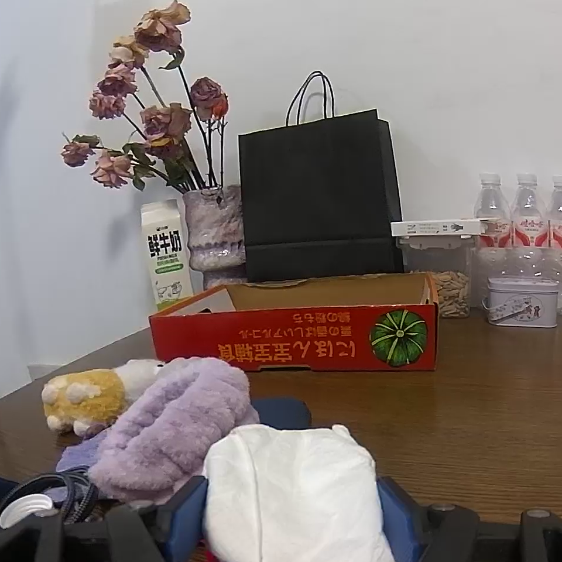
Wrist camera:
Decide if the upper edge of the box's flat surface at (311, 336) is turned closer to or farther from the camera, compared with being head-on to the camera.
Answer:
Closer.
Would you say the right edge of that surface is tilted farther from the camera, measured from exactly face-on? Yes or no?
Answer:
No.
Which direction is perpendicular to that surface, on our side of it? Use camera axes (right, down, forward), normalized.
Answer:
x=-0.28, y=0.20, z=-0.94
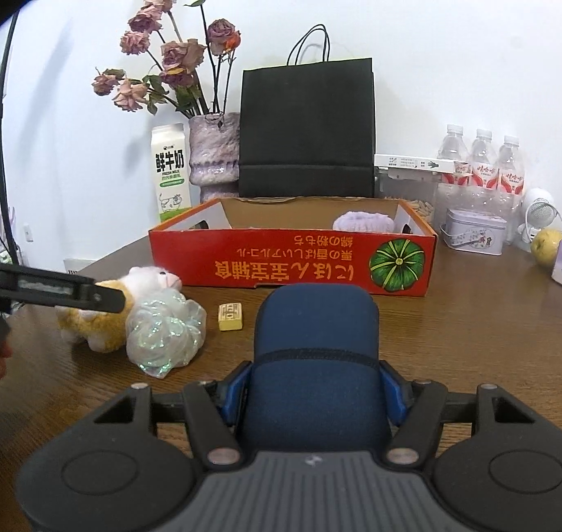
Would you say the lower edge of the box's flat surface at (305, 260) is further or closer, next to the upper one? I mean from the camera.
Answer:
Further.
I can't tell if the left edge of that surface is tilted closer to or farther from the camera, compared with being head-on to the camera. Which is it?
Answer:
Farther.
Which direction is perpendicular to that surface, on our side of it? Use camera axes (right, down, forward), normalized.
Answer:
x=-0.20, y=0.41, z=-0.89
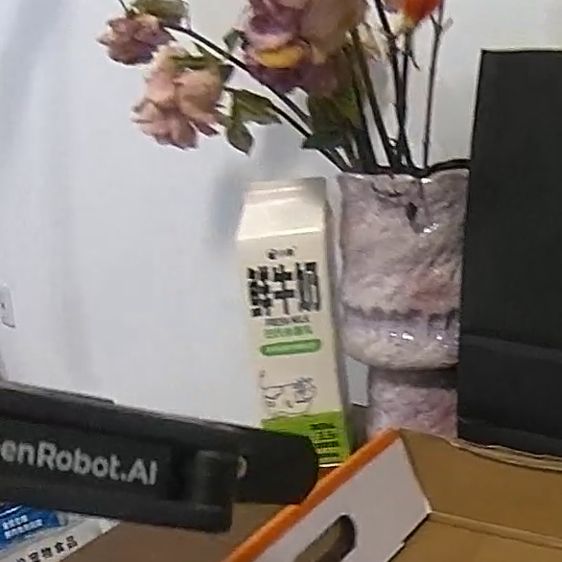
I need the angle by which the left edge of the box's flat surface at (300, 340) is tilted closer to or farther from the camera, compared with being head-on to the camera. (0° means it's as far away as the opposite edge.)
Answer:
9° farther.
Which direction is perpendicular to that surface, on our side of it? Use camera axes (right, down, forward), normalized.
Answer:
x=-0.18, y=0.21, z=-0.96
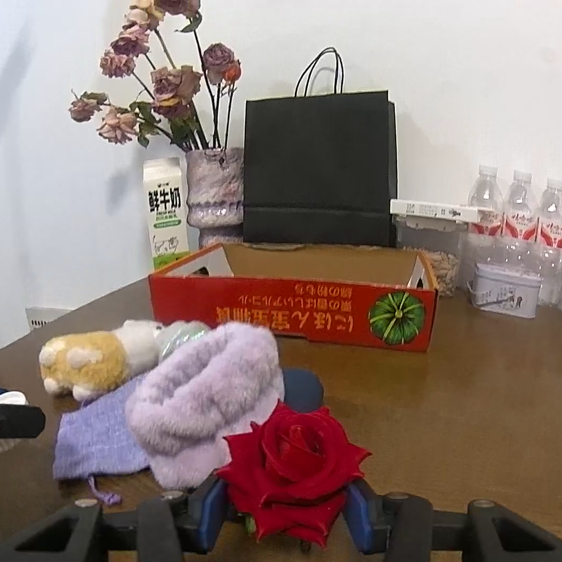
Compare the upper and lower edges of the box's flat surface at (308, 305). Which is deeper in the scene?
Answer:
Lower.
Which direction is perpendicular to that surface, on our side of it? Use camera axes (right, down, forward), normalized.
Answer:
x=-0.25, y=0.29, z=-0.92
